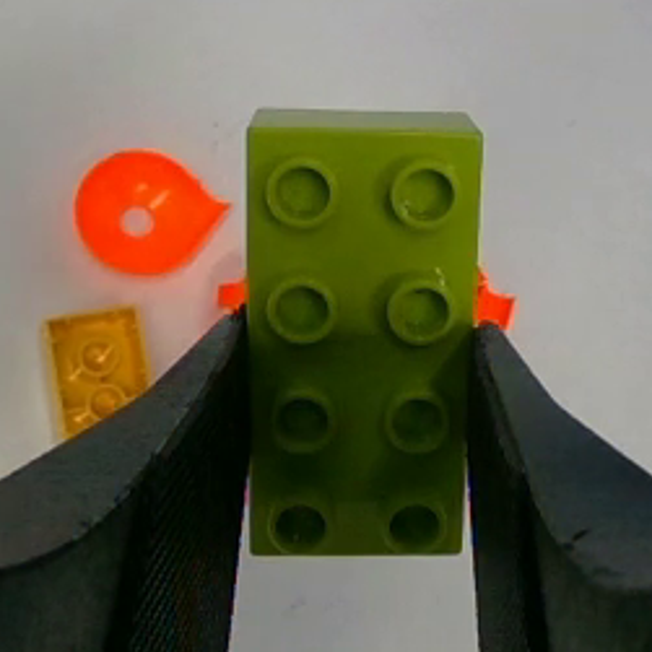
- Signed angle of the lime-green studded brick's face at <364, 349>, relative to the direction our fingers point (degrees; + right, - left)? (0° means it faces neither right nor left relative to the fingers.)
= 4
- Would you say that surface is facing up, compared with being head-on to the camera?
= Nope.
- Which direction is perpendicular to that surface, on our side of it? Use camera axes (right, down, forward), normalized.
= [-0.03, 0.29, -0.96]
